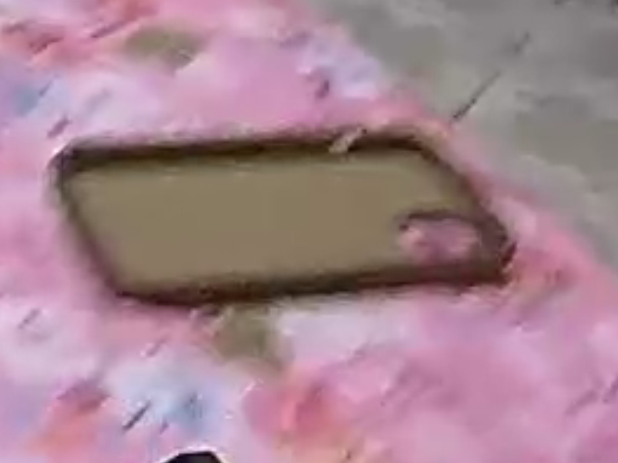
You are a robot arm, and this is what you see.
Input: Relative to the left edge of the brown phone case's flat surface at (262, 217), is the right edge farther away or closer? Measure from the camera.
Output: Farther away
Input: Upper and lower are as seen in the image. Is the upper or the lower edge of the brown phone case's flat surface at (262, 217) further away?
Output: The upper edge
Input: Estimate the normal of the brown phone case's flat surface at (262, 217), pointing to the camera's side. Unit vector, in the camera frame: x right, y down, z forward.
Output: [0.28, -0.81, -0.51]
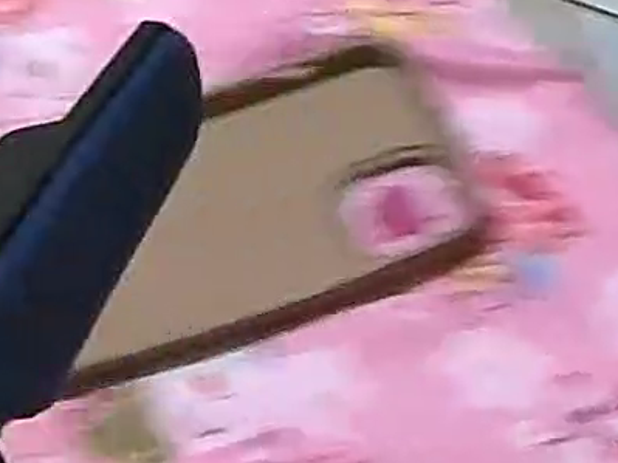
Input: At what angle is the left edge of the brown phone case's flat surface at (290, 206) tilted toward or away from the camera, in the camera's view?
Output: 12° away from the camera
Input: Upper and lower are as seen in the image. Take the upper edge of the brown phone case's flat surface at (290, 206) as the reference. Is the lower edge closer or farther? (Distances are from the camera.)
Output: Closer
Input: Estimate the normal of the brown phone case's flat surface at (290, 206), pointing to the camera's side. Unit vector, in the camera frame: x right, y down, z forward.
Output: [-0.17, -0.45, -0.88]
